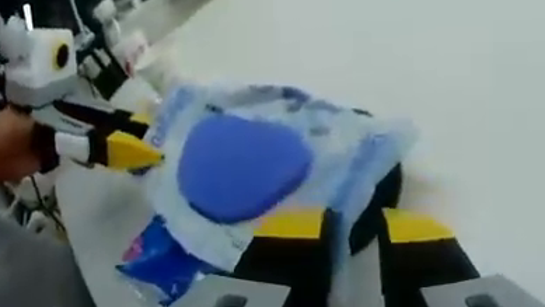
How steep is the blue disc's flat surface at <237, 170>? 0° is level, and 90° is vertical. 7 deg
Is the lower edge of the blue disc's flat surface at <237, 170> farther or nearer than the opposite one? nearer
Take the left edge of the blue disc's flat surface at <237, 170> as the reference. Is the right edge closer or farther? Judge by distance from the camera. closer
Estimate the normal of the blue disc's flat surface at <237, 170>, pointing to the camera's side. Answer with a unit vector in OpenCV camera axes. [-0.52, -0.47, -0.71]
